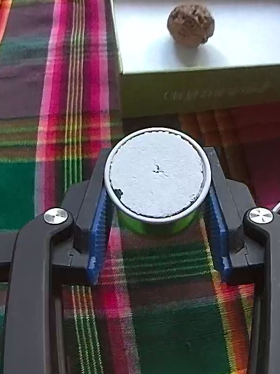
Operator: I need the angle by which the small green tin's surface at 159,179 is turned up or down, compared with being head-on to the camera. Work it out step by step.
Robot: Normal (right, down, forward): (-0.05, -0.39, -0.92)
Result: 24 deg up
